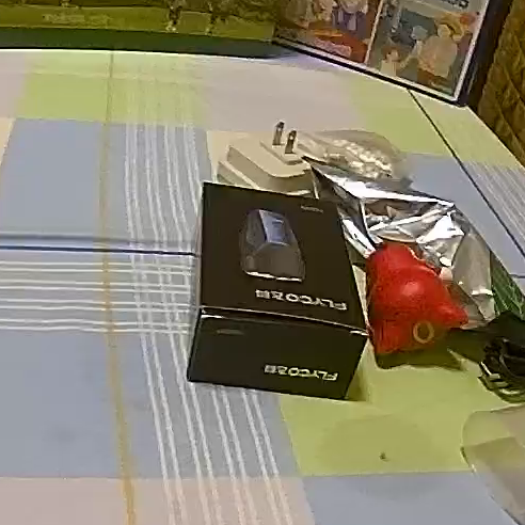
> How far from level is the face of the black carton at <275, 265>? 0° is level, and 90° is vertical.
2°
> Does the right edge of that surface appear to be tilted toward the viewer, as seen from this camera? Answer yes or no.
no
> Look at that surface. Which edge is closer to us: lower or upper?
the lower edge
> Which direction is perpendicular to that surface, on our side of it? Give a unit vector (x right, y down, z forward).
[0.20, -0.83, -0.52]
